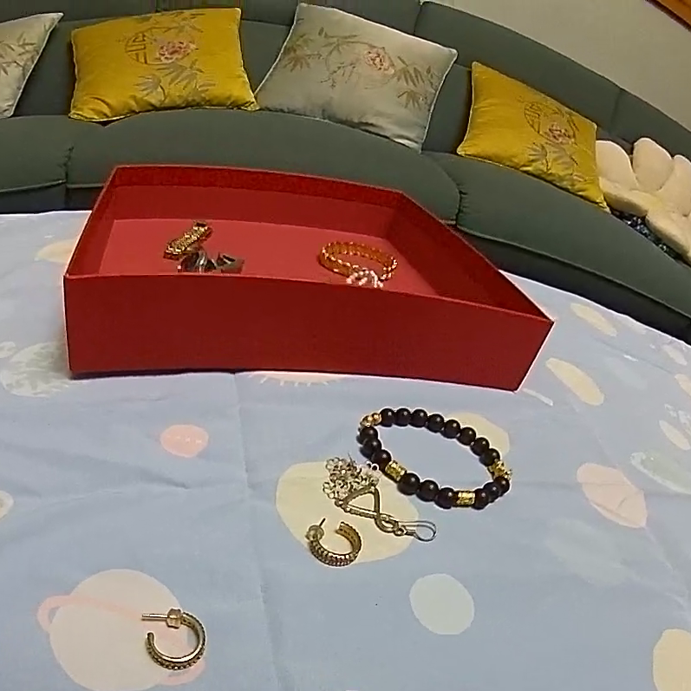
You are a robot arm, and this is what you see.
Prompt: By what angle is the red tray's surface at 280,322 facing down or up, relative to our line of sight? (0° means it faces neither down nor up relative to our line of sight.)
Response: 30 deg down

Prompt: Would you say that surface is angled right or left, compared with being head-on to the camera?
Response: right

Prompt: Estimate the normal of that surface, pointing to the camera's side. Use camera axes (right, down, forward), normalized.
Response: x=0.26, y=0.53, z=-0.81

